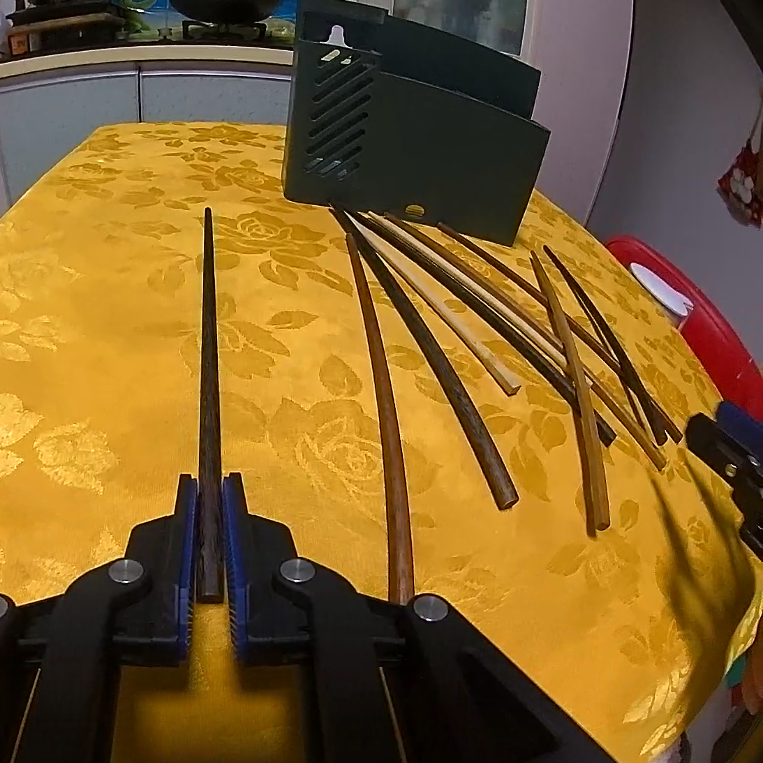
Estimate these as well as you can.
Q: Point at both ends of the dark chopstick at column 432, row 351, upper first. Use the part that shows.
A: column 333, row 207 and column 510, row 507
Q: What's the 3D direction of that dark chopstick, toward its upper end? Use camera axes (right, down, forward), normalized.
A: [-0.33, -0.71, 0.62]
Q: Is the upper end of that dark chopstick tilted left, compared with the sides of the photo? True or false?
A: true
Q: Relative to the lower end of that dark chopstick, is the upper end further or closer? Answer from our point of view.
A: further
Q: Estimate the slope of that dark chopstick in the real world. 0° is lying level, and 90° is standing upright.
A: 1°
